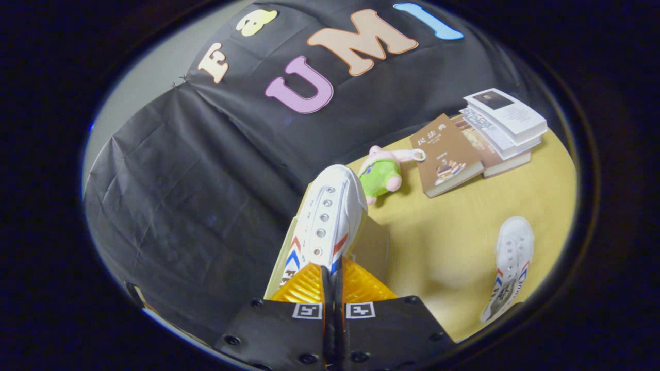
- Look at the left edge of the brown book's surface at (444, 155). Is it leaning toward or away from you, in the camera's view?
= away
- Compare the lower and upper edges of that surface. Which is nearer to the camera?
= lower
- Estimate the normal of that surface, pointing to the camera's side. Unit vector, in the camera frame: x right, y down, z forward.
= [-0.82, -0.49, -0.31]
